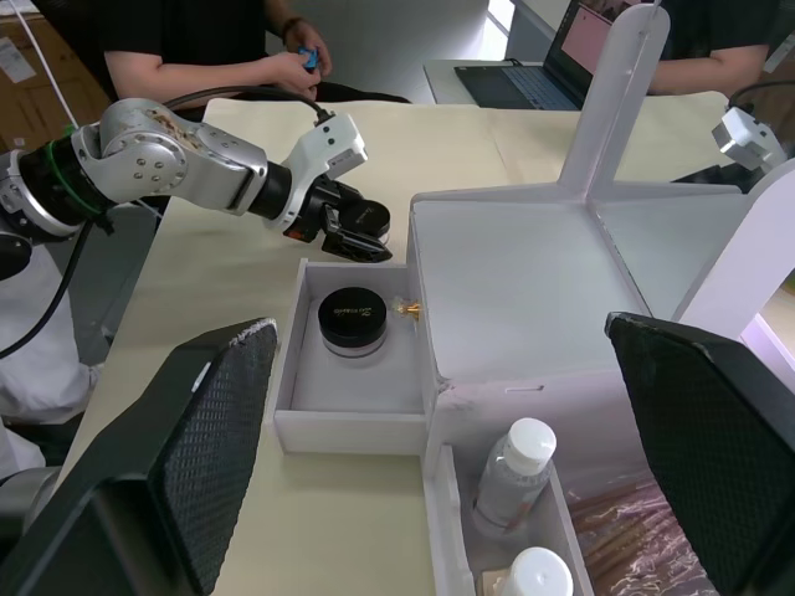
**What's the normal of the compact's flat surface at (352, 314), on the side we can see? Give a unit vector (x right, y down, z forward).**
(0.09, -0.57, -0.81)

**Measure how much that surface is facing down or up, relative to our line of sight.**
33° up.

